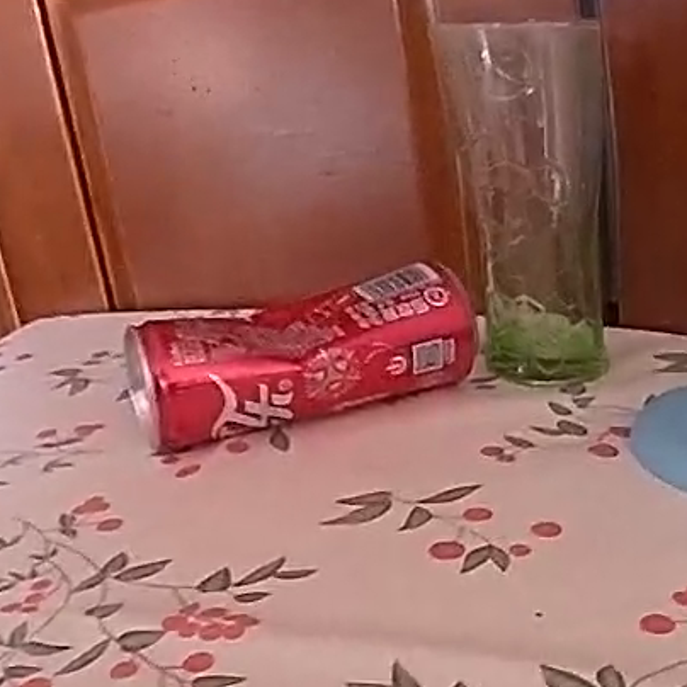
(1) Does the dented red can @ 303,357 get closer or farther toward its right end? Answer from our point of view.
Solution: farther
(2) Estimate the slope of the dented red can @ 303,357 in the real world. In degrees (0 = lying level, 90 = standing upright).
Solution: 0°
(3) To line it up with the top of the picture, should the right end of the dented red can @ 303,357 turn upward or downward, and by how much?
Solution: turn it 13° downward
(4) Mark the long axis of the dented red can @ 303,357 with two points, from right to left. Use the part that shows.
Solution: 476,321 and 132,401
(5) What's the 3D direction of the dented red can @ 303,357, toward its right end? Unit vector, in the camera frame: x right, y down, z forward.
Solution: (0.93, -0.23, 0.30)
